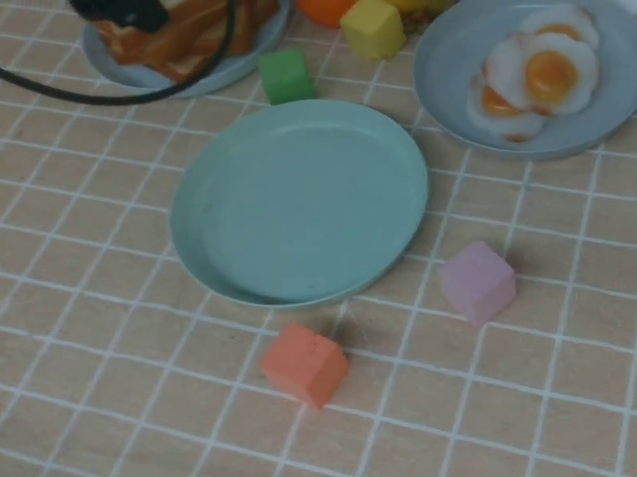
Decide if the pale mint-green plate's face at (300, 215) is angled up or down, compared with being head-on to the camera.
up
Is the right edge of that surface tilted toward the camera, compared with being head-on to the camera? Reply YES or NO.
YES
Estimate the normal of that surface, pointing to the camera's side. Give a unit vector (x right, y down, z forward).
x=-0.28, y=-0.56, z=-0.78
